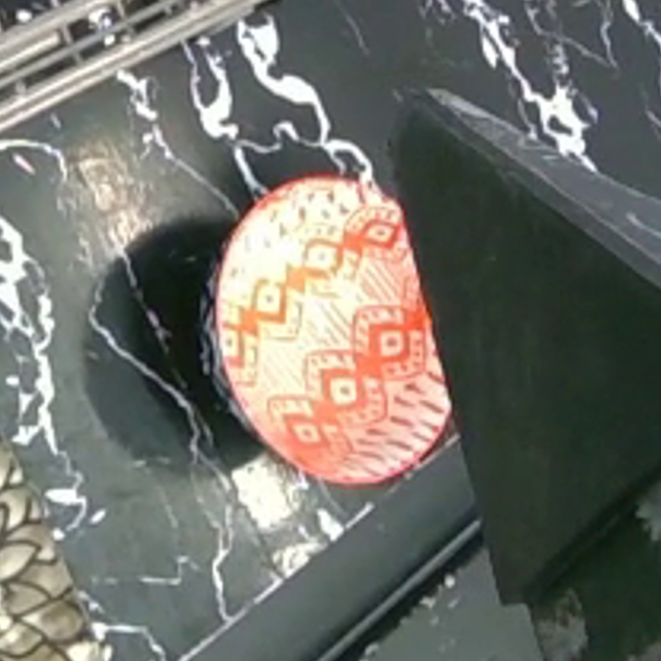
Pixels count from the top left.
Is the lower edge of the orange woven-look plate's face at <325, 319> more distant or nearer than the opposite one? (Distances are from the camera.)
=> nearer
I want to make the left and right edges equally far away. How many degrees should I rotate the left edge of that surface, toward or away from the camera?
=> turn it 34° away from the camera
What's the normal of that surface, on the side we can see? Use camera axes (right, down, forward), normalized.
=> [0.56, -0.14, -0.82]
